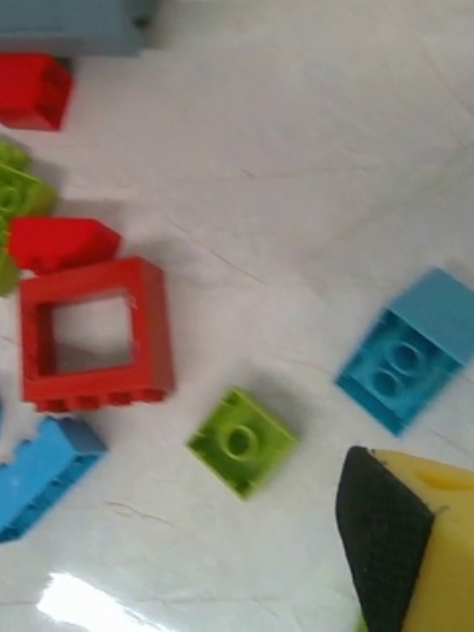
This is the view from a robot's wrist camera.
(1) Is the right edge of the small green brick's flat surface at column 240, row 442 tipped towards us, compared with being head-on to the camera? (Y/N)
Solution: Y
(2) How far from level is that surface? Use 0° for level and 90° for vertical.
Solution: 4 degrees.
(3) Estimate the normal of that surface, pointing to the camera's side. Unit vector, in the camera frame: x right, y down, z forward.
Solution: [-0.22, -0.21, -0.95]
